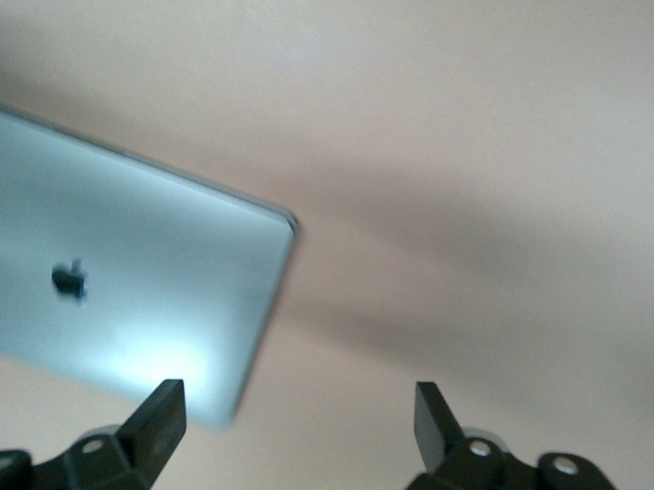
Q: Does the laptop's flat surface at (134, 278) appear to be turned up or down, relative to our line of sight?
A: Down
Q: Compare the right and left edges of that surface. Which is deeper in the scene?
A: Left
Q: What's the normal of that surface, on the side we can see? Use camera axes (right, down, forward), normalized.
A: x=-0.09, y=0.34, z=-0.94
